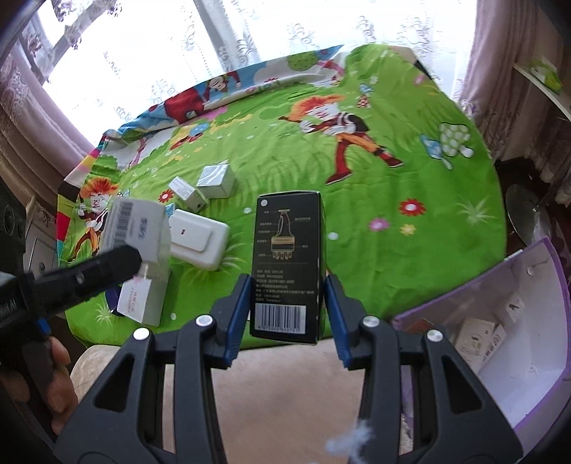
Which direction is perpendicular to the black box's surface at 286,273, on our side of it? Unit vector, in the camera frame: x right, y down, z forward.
[-0.26, -0.28, -0.93]
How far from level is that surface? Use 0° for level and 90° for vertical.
12 degrees
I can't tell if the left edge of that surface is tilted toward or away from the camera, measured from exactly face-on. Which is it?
Away
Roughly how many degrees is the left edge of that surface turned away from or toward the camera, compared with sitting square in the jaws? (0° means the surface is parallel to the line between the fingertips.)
Away by 14 degrees
